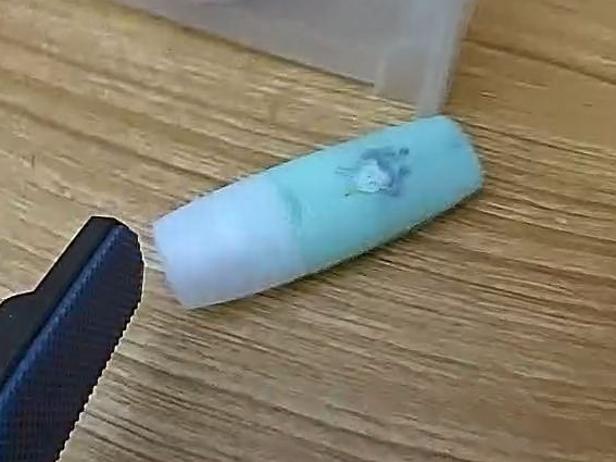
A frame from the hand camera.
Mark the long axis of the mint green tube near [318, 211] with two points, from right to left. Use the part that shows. [472, 146] and [163, 270]
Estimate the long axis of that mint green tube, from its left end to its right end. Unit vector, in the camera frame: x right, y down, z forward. (0.92, -0.38, 0.13)
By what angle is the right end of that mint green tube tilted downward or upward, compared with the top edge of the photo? Upward by 22°.
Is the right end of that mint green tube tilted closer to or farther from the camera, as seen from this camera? Farther from the camera.
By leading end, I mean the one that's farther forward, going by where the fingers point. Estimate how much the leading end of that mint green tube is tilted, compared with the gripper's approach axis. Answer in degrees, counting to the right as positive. 65
